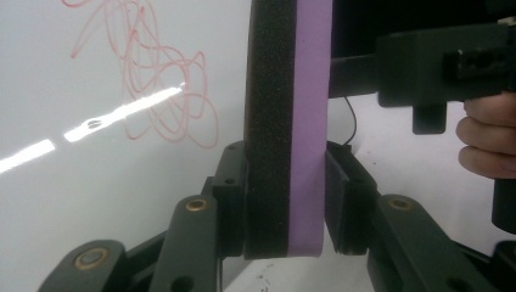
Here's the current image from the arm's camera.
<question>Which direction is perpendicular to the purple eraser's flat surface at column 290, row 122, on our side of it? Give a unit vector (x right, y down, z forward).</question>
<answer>[0.07, 0.01, -1.00]</answer>
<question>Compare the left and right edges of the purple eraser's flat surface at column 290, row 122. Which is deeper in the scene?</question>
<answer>The right edge.</answer>
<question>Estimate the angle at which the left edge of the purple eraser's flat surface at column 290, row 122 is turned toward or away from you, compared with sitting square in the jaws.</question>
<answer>Toward me by 4 degrees.</answer>
